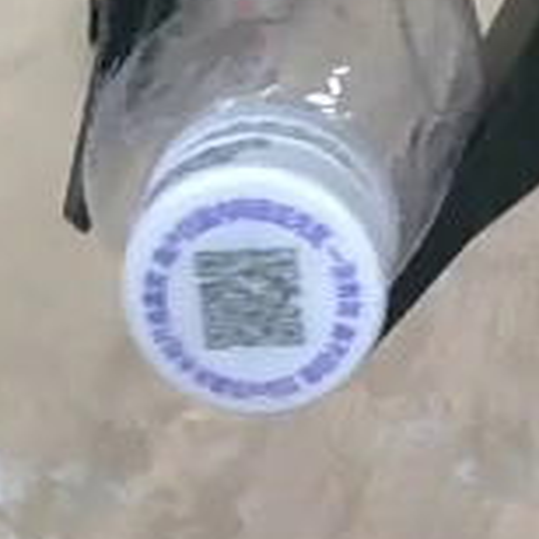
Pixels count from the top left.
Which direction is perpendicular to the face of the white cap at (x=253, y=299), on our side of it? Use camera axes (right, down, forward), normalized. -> (-0.15, 0.39, -0.91)
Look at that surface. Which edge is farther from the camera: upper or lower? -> Lower.
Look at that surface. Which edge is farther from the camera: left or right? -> Left.
